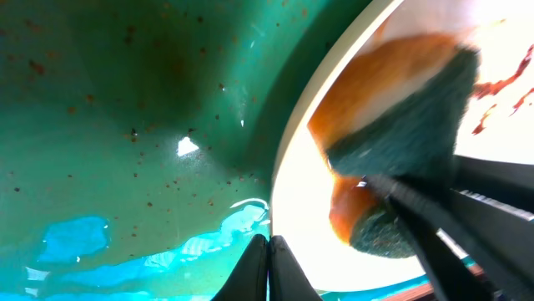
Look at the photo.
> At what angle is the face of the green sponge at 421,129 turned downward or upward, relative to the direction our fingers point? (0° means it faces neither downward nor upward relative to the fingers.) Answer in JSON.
{"direction": "down", "degrees": 2}
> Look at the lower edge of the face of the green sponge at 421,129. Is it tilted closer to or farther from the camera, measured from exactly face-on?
farther
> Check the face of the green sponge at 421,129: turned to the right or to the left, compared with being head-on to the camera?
right
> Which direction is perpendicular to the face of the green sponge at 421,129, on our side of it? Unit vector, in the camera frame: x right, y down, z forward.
(0.15, 0.46, -0.87)
